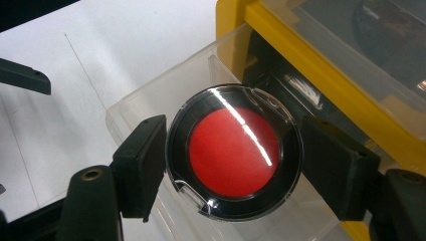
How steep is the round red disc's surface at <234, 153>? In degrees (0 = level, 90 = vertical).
12°
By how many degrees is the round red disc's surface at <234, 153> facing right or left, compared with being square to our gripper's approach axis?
3° left
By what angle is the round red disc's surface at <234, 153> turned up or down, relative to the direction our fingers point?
30° up
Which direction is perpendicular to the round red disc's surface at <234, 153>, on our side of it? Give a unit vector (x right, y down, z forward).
(-0.04, -0.20, -0.98)
